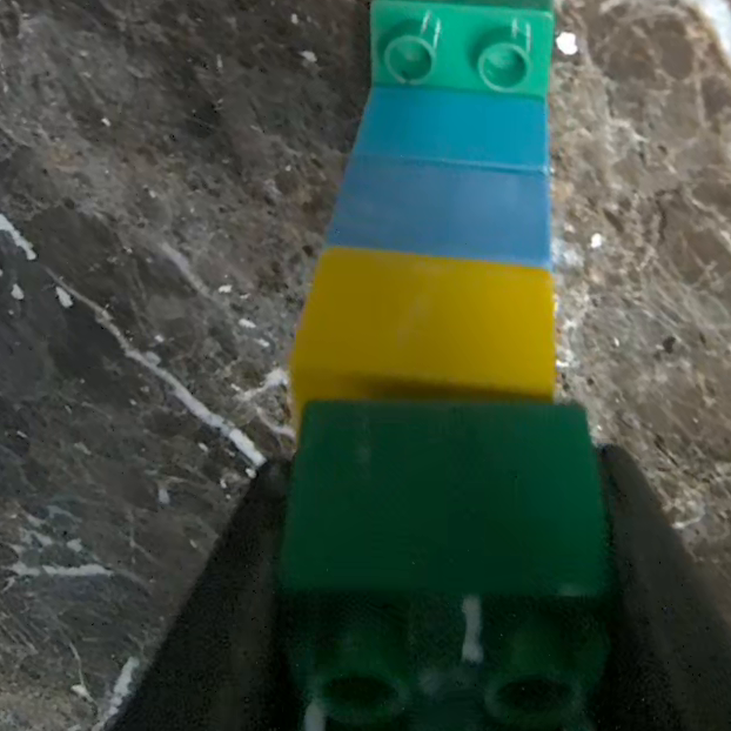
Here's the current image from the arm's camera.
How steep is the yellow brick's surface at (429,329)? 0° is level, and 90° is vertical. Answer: 84°
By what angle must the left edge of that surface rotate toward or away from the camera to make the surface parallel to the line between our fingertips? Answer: turn it toward the camera by 3°
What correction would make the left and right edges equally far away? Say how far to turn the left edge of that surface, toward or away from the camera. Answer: turn it toward the camera by 4°
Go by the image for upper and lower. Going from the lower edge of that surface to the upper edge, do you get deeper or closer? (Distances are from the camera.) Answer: deeper
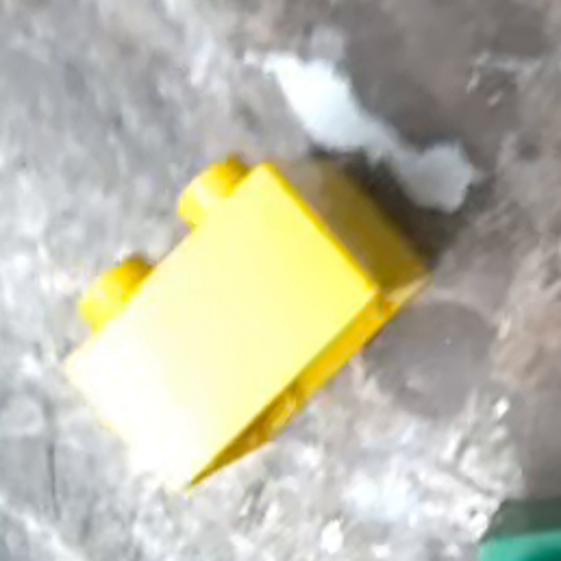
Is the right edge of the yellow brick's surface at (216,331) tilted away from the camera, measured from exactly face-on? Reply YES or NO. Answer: NO
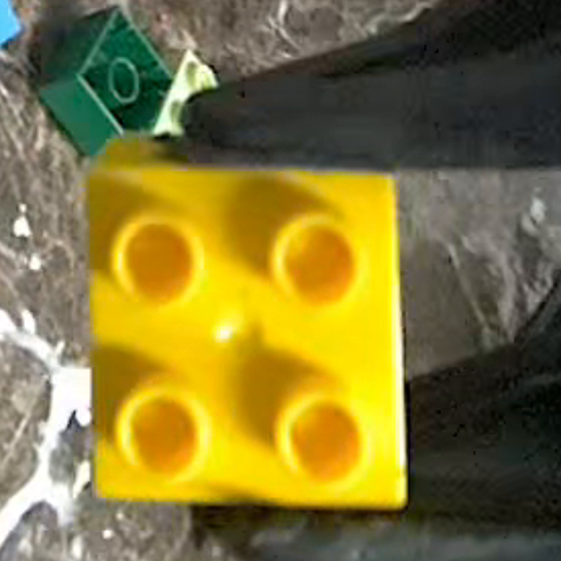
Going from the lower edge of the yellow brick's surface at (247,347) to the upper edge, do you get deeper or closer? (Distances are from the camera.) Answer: closer
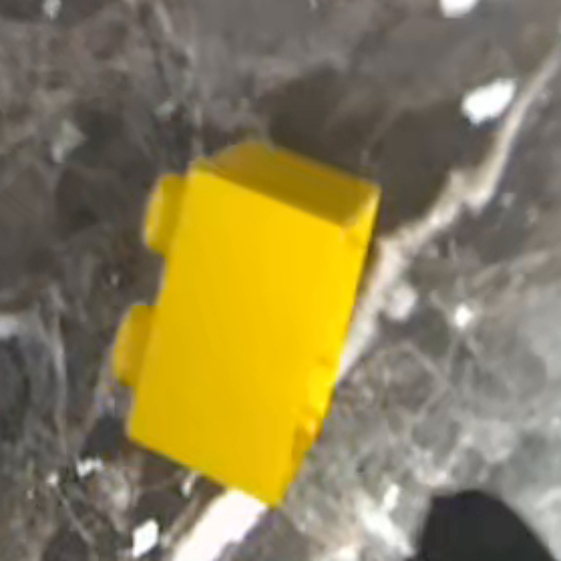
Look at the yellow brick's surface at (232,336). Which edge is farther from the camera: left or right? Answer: the left edge
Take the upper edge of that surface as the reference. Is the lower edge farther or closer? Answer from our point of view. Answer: farther
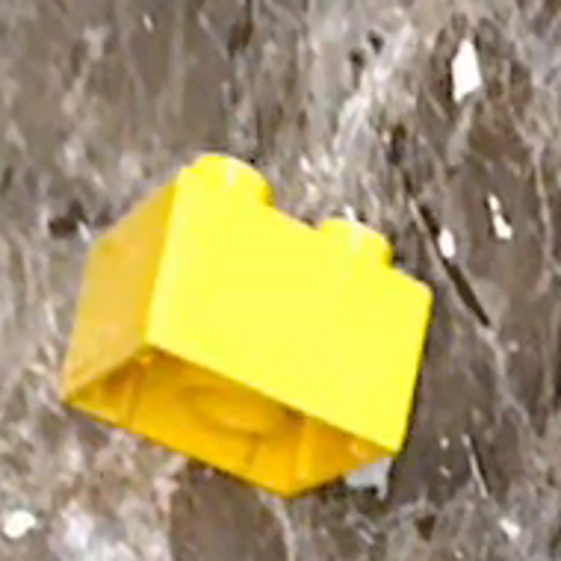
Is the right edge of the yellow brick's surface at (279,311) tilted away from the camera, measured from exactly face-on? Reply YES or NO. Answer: YES
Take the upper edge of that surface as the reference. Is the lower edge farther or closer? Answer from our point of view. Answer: closer
